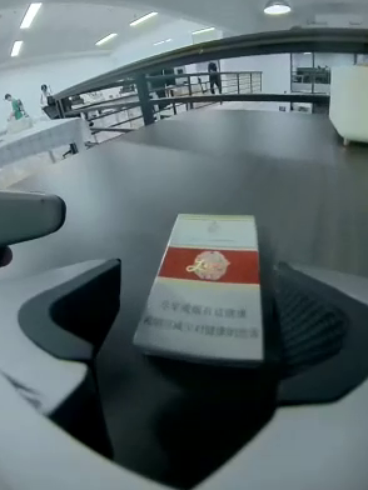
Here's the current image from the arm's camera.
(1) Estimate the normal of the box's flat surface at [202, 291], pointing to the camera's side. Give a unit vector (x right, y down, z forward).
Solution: x=-0.12, y=-0.64, z=-0.76
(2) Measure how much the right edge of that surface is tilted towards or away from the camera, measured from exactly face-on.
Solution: 4° towards
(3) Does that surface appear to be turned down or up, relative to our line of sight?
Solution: Up
